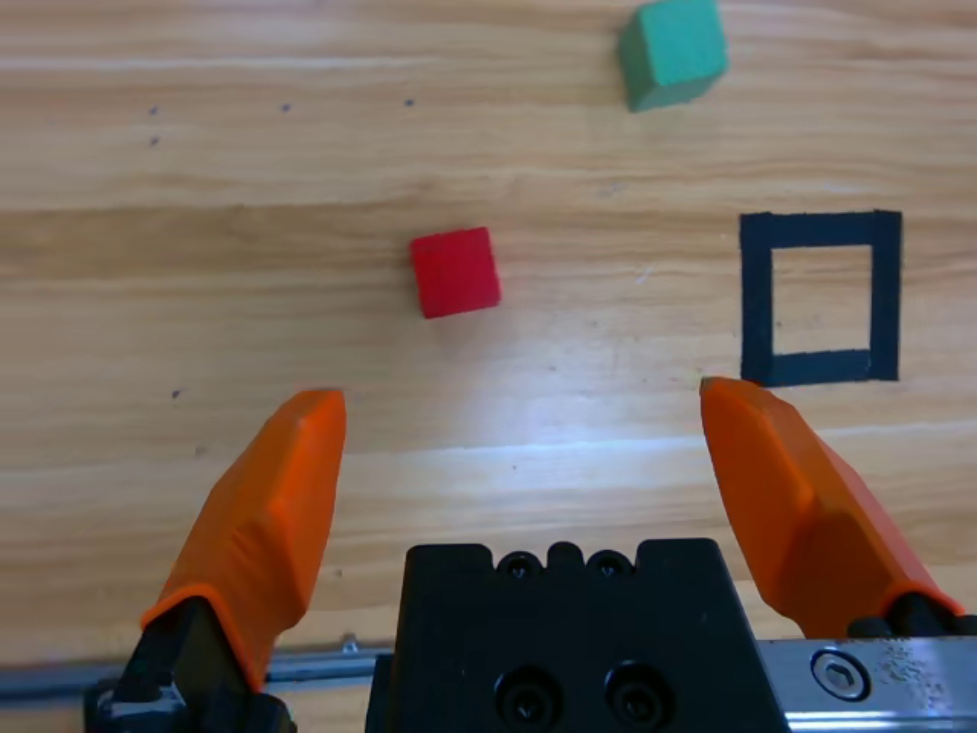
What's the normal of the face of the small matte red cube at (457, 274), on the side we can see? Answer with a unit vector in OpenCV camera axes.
(0.04, 0.10, -0.99)
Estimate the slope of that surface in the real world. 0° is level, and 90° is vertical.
3°
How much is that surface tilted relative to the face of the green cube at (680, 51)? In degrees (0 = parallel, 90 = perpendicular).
1°
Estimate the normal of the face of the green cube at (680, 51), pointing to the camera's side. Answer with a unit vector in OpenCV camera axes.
(0.06, 0.09, -0.99)
